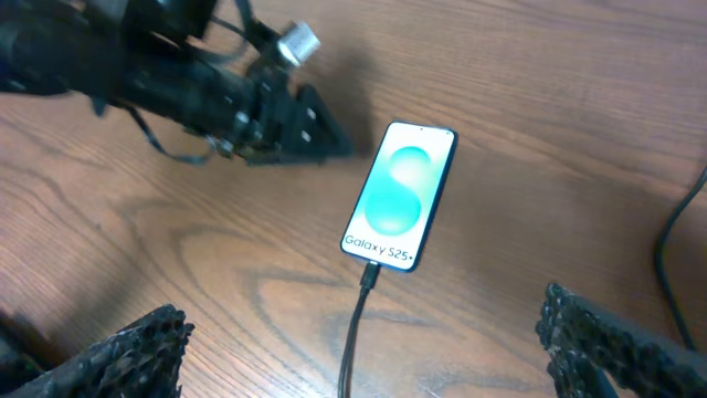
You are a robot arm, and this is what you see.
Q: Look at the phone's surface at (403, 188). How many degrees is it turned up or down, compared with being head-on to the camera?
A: Up by 29 degrees
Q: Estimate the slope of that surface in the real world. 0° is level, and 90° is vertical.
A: 1 degree
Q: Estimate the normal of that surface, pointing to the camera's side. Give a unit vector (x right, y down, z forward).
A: x=-0.19, y=-0.45, z=-0.87
